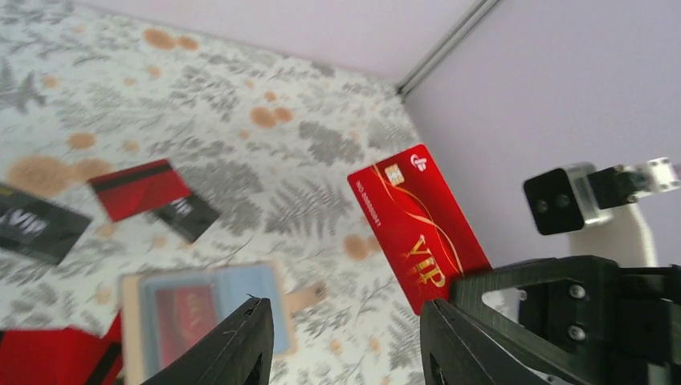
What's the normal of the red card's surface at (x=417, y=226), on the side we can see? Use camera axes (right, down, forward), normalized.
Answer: [0.16, -0.24, -0.96]
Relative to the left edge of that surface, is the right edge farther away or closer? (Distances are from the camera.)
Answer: farther away
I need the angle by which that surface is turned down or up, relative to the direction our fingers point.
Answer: 39° up
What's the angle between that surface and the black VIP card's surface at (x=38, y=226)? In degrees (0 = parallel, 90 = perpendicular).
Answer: 31°
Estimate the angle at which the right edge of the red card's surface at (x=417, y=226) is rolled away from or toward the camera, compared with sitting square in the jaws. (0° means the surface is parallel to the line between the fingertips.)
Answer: 11° away
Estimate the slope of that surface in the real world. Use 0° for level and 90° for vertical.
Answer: 31°
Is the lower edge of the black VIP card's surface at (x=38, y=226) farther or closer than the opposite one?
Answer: closer
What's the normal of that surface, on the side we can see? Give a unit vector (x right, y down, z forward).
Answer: [0.54, -0.50, -0.68]
